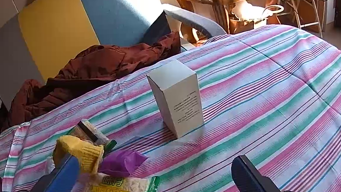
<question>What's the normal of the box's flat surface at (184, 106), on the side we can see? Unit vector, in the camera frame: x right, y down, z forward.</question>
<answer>(0.50, 0.47, -0.73)</answer>
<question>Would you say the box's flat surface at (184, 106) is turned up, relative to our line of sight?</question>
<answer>no</answer>
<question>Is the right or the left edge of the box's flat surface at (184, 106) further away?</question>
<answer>right</answer>
